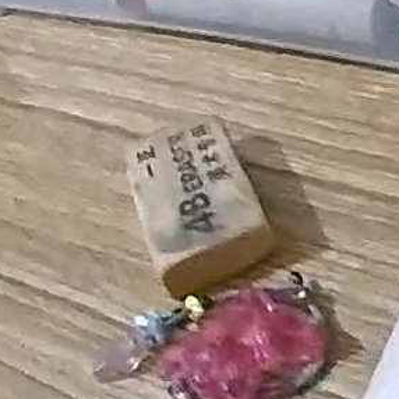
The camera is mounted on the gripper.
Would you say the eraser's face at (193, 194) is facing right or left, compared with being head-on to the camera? left
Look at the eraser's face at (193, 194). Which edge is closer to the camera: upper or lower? lower
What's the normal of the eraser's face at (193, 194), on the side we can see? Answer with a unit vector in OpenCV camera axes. (-0.31, -0.68, -0.67)
